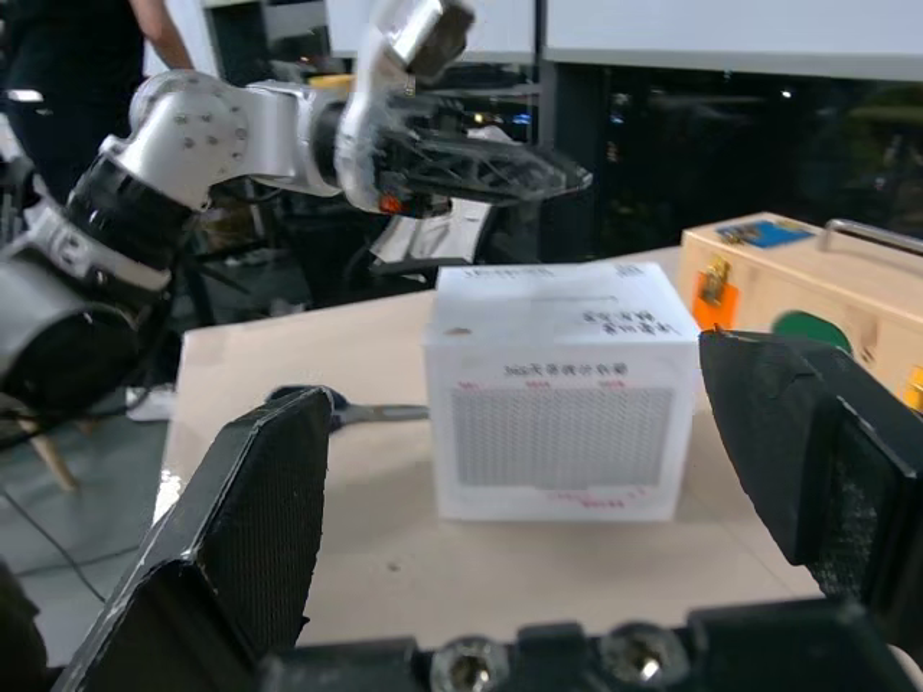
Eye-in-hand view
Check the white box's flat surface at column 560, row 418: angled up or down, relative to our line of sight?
Down
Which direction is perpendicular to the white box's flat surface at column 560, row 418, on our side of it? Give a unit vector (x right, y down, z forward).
(-0.12, 0.42, -0.90)
